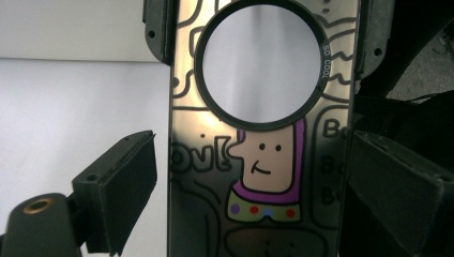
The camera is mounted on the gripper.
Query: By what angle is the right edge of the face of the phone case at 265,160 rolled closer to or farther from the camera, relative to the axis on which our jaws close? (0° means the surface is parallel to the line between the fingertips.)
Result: 4 degrees closer to the camera
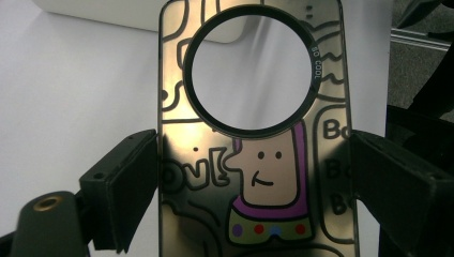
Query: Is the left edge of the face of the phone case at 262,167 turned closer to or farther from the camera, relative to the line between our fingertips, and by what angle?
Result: 3 degrees farther from the camera
